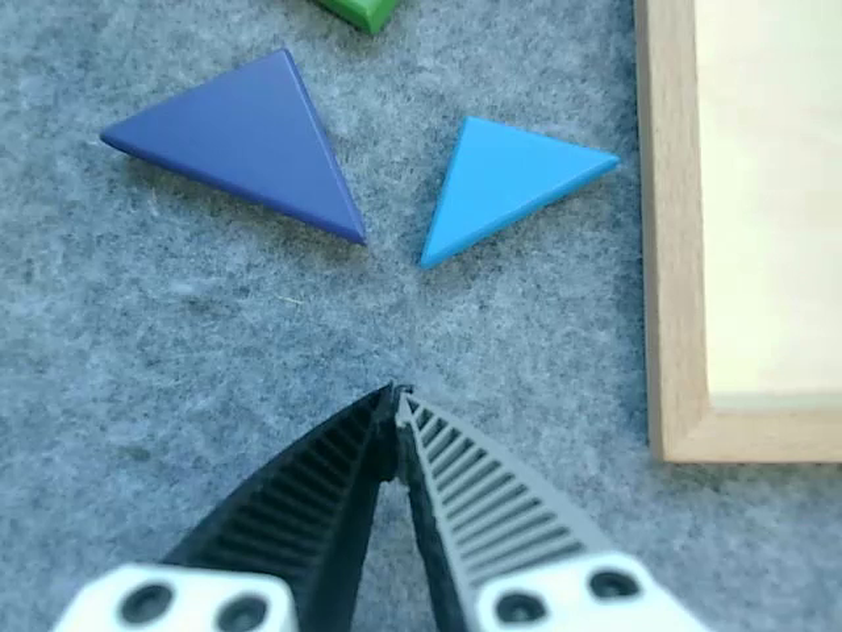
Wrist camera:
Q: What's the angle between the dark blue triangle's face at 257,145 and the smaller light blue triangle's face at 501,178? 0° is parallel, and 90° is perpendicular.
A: 4 degrees
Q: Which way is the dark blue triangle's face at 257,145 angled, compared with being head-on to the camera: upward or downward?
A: Up
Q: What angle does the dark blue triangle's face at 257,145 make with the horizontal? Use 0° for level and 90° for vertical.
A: 2 degrees
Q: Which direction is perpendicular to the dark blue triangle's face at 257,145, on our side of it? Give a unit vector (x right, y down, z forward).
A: [-0.05, -0.10, -0.99]
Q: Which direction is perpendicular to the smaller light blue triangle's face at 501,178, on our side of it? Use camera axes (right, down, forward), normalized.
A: [-0.06, -0.04, -1.00]
